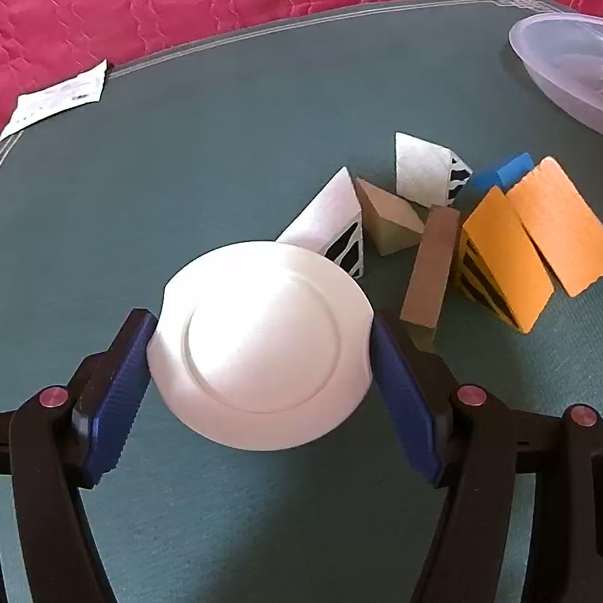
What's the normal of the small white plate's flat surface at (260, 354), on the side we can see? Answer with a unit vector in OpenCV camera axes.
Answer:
x=0.08, y=-0.42, z=-0.90
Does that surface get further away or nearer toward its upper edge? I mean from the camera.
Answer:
Further away.
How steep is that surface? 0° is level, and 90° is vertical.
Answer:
16 degrees.
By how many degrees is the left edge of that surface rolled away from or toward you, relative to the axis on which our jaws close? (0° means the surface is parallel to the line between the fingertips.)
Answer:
0 degrees.
